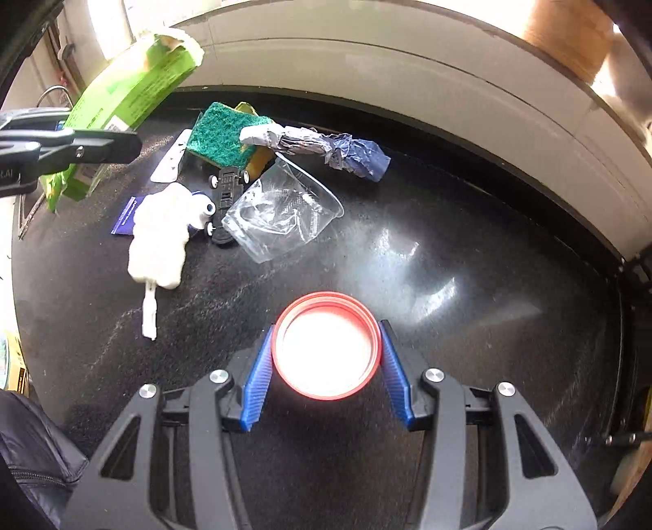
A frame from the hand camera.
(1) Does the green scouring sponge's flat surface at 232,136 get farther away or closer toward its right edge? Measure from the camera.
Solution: closer
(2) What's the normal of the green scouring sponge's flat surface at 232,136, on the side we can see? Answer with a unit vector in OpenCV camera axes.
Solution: [-0.16, 0.00, -0.99]
